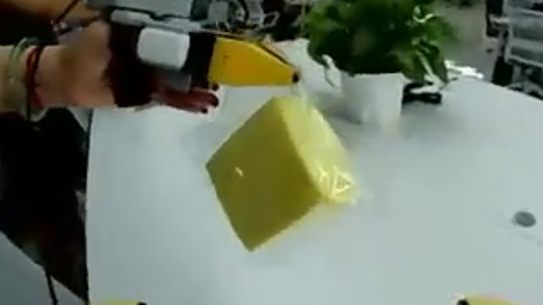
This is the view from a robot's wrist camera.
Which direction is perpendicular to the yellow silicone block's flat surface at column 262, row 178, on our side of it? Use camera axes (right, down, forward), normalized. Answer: x=-0.68, y=0.08, z=-0.73
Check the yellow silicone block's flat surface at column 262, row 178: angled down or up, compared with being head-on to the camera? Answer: down
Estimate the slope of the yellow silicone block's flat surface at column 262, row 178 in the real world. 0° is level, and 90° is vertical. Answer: 70 degrees
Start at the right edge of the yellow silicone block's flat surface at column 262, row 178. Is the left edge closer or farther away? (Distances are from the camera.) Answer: farther away
